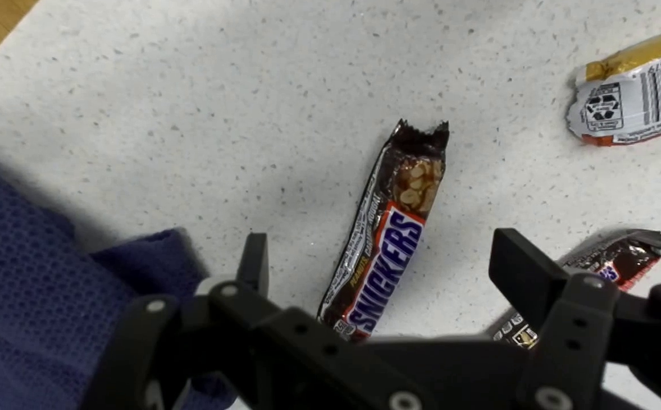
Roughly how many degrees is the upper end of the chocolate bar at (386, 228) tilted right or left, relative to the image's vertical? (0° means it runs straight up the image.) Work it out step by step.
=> Ends: upper (431, 117); lower (343, 337)
Result: 22 deg right.
